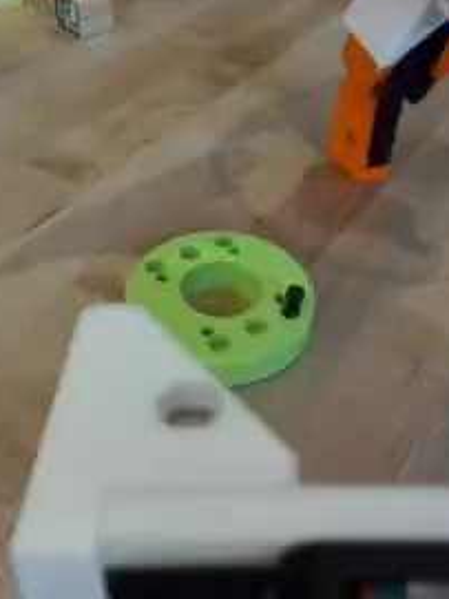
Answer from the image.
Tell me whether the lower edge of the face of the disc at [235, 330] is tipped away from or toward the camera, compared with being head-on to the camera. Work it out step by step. Normal (right, down, forward): (0.06, -0.71, -0.70)
Result: toward
